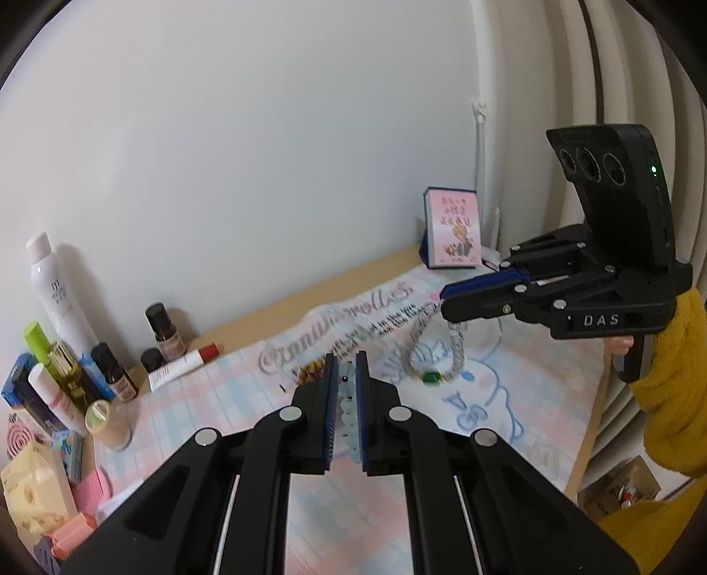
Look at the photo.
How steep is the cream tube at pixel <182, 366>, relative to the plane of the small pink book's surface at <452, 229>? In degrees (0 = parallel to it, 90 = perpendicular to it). 29°
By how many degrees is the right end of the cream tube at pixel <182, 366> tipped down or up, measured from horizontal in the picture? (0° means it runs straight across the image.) 26° up
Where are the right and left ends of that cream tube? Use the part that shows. <218, 349> and <147, 383>
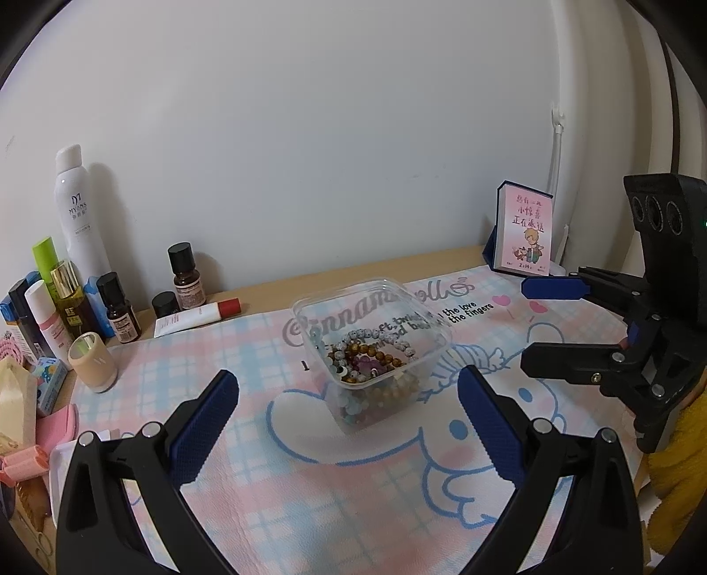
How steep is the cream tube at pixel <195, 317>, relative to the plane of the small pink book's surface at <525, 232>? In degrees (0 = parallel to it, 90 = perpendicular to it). 30°
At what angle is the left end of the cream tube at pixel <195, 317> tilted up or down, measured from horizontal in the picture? 16° down
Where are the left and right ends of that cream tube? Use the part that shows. <152, 329> and <240, 305>
